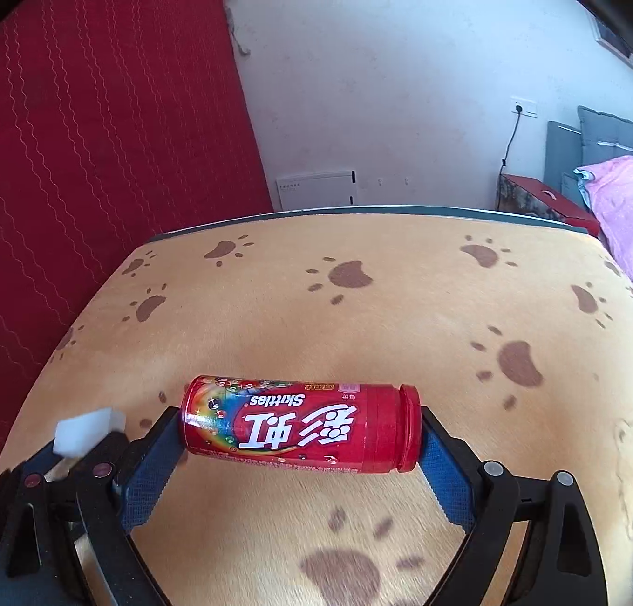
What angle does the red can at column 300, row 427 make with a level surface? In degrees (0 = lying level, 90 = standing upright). 7°
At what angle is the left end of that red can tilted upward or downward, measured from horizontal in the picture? 5° up
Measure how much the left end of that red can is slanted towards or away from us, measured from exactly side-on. 8° away
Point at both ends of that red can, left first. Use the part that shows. column 181, row 410 and column 421, row 432
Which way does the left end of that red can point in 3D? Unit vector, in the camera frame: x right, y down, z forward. x=-1.00, y=-0.04, z=0.09
